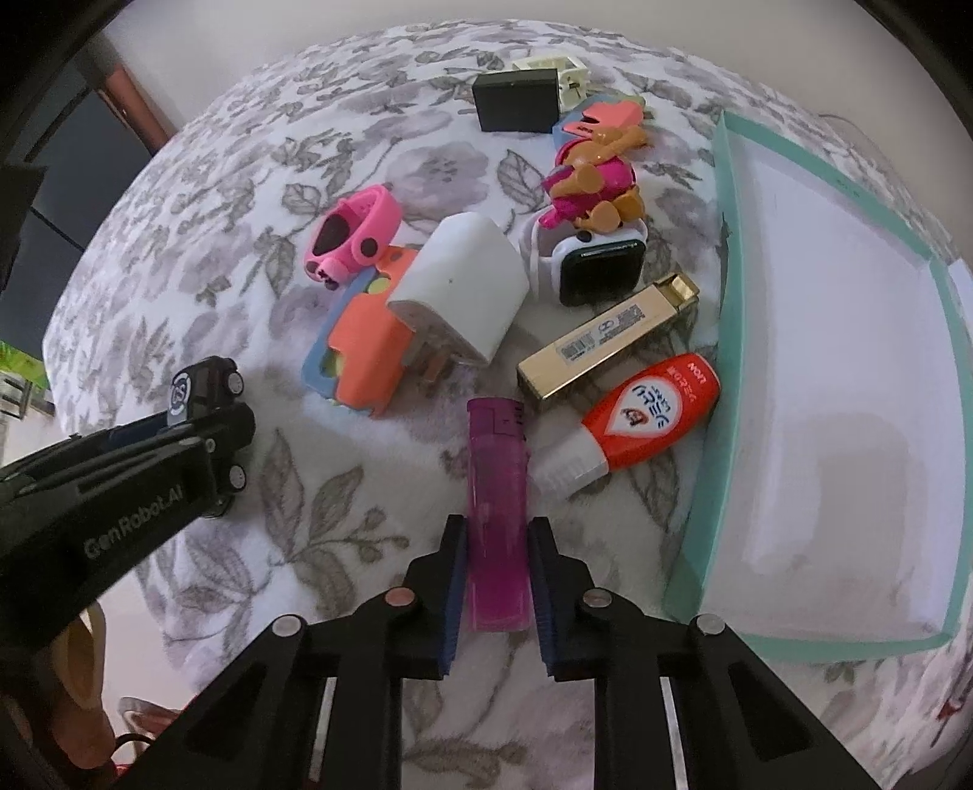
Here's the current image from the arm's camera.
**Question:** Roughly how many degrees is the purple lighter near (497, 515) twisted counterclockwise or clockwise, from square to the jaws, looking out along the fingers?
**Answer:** 1° counterclockwise

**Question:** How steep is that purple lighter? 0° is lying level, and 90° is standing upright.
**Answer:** 2°

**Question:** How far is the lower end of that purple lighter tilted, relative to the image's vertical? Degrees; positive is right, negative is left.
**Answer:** 1

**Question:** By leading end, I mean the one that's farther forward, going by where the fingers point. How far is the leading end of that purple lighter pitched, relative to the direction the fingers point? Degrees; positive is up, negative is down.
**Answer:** 60

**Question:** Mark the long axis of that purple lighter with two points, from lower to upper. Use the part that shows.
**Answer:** (499, 631) and (495, 398)

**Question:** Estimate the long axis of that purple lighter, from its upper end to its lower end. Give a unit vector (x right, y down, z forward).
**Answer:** x=0.01, y=0.94, z=-0.34

